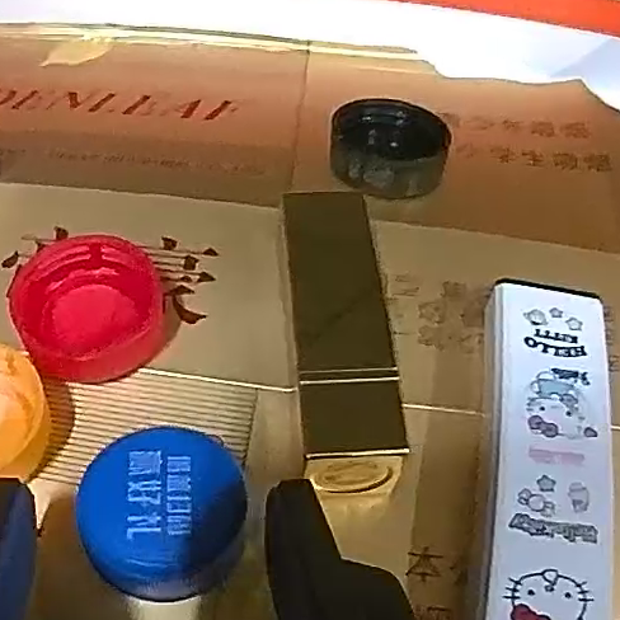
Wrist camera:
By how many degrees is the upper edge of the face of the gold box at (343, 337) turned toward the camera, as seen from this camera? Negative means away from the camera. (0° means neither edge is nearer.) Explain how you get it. Normal (right, down, forward): x=0.05, y=-0.58, z=-0.81
Result: -34
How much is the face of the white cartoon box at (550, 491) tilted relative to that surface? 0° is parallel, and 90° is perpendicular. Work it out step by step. Normal (right, down, forward): x=0.08, y=-0.59, z=-0.80
Other normal: x=0.05, y=-0.58, z=-0.81
Result: 2°
